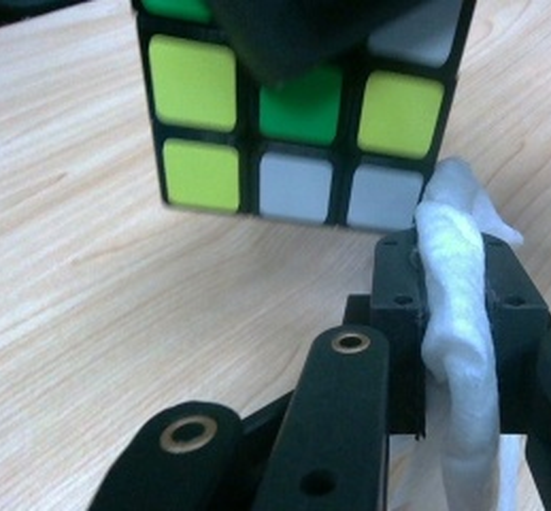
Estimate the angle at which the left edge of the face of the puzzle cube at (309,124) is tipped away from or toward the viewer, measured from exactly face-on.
away by 7°

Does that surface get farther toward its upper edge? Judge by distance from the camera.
no

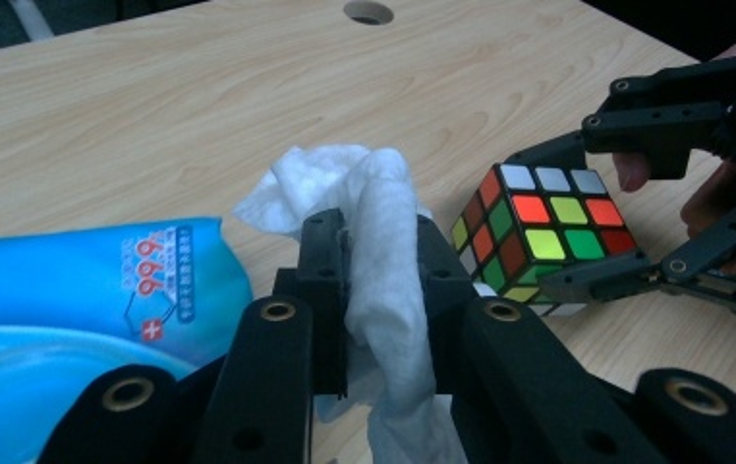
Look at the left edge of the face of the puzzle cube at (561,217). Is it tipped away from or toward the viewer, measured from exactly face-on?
toward

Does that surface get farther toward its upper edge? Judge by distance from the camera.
yes

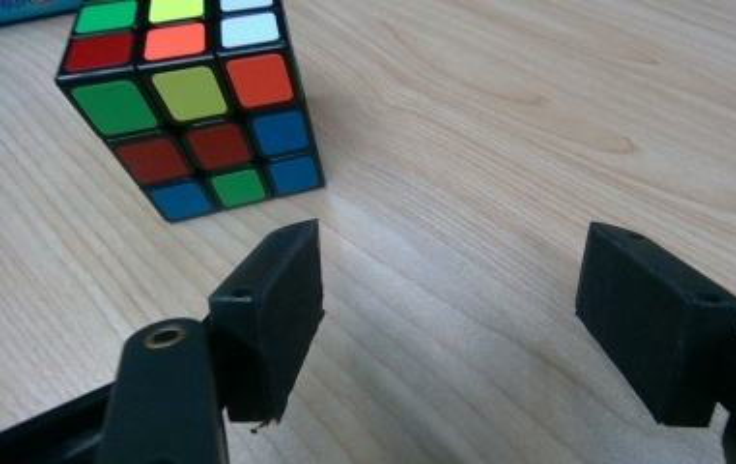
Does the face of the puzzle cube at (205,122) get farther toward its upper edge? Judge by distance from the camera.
no

